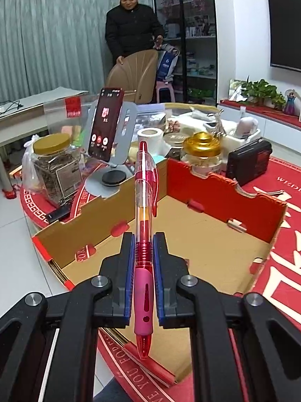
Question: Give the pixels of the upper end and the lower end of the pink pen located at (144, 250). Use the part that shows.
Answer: (146, 141) and (142, 358)

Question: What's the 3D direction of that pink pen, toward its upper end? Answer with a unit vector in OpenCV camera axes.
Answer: (0.00, -0.88, 0.48)

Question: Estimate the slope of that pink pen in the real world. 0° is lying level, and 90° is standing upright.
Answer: 24°

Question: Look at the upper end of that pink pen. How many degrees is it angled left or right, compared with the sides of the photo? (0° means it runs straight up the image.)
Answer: right by 1°

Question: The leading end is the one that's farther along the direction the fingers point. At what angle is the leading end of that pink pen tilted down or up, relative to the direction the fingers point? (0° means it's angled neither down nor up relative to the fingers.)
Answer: up by 42°

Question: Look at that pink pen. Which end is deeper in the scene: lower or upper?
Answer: upper

